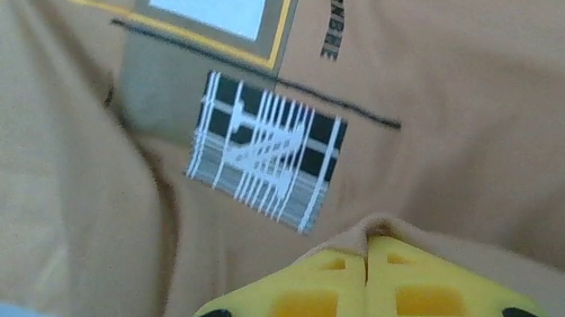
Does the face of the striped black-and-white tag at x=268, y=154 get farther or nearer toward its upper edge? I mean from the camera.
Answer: Nearer.
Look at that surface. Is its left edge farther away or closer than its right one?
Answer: Farther away.
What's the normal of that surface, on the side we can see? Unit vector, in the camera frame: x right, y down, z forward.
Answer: x=-0.47, y=0.26, z=-0.84
